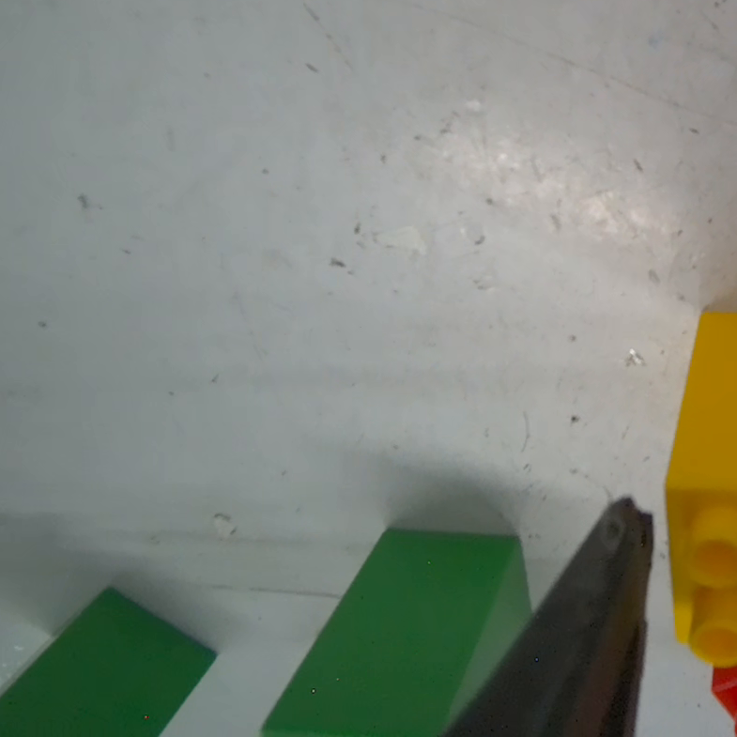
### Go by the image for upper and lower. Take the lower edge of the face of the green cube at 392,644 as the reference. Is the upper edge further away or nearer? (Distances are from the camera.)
Further away

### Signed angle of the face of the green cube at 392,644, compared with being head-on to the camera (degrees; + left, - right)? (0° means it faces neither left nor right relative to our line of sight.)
11

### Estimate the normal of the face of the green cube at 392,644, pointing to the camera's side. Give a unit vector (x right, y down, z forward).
x=-0.17, y=-0.67, z=-0.72

